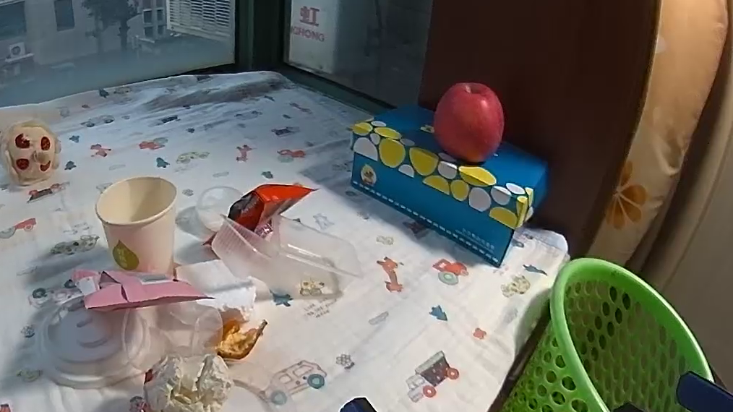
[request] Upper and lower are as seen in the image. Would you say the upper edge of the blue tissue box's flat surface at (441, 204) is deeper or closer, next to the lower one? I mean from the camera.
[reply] Closer.
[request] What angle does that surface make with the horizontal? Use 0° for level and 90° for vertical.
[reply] 82°.
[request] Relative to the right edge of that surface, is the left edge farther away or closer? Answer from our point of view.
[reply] Farther away.
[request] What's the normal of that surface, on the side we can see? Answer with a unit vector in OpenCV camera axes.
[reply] x=-0.57, y=0.43, z=-0.70
